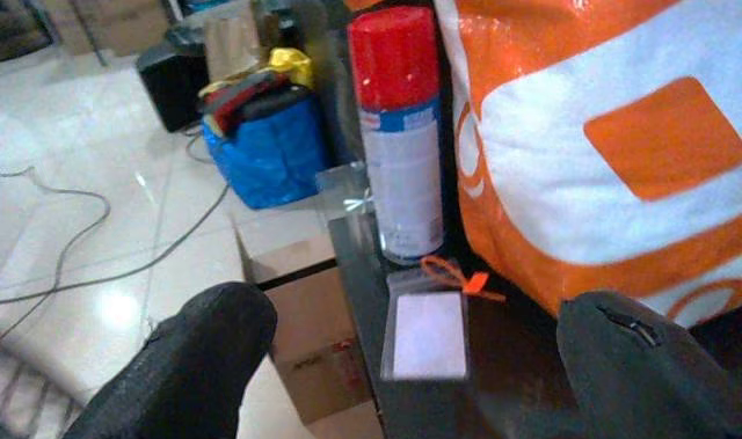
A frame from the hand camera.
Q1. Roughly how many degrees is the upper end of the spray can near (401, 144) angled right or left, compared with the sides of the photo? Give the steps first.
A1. Ends: upper (387, 8); lower (414, 263)
Result: left by 6°

